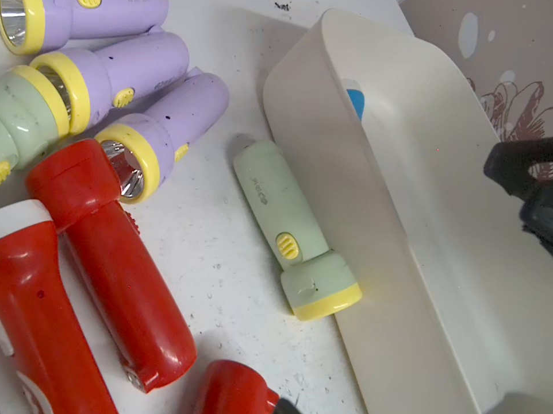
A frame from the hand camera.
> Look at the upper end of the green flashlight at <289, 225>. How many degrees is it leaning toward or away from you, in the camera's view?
6° away.
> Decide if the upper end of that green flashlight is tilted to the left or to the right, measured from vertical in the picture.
Left.
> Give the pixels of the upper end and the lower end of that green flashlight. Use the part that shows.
<249, 145> and <334, 313>
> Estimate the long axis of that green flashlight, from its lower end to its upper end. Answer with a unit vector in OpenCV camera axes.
[-0.44, -0.88, 0.15]
